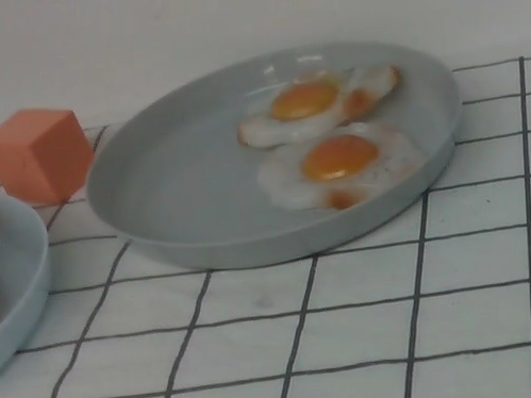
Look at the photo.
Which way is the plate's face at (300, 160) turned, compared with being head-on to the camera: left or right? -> Left
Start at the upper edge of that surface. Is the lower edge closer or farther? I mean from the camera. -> Closer
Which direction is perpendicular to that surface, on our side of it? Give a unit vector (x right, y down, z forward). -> x=-0.40, y=-0.77, z=-0.50
